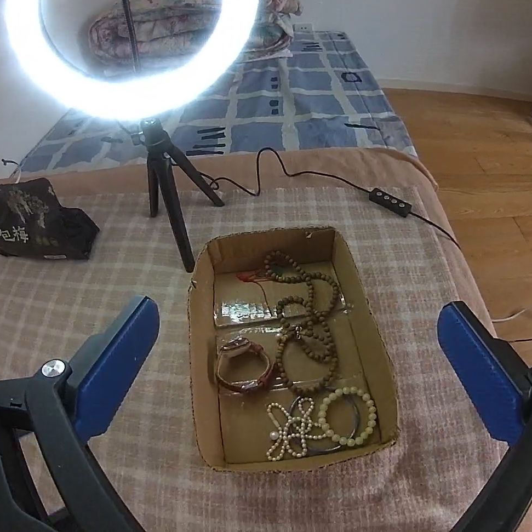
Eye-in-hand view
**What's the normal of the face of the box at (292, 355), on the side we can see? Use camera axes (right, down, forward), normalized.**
[-0.09, -0.61, -0.79]

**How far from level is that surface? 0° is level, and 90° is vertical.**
1°

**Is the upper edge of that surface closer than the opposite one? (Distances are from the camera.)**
no

